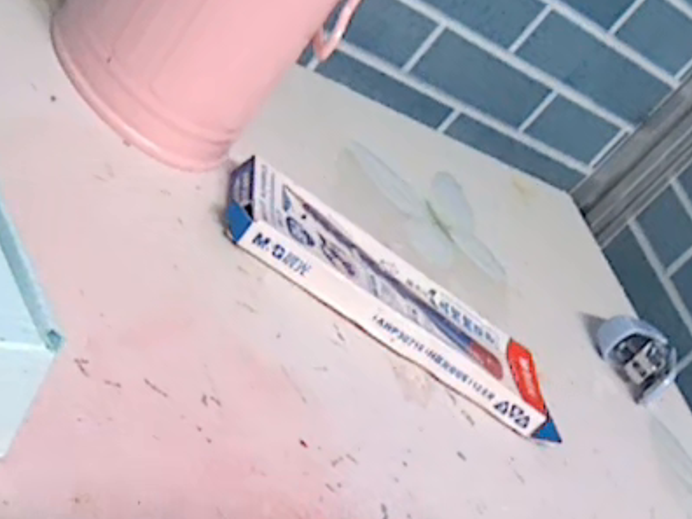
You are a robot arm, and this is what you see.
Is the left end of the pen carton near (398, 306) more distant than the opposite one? no
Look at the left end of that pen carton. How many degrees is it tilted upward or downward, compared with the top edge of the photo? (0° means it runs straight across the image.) 36° up
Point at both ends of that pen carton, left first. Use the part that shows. (226, 182) and (566, 428)
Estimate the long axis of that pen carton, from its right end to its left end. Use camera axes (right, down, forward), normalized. x=-0.77, y=-0.51, z=-0.38
